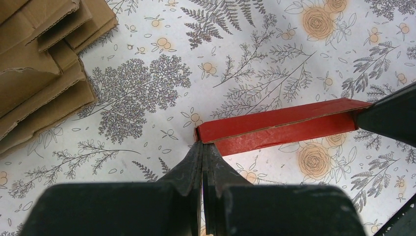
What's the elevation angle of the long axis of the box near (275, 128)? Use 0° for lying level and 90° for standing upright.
1°
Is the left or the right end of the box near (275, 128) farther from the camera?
The right end
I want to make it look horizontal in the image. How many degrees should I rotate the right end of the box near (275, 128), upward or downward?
Turn it downward by 10°
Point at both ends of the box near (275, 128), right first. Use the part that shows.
(373, 110) and (196, 142)
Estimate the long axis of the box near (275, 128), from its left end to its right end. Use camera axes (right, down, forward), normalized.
x=0.98, y=-0.17, z=0.08
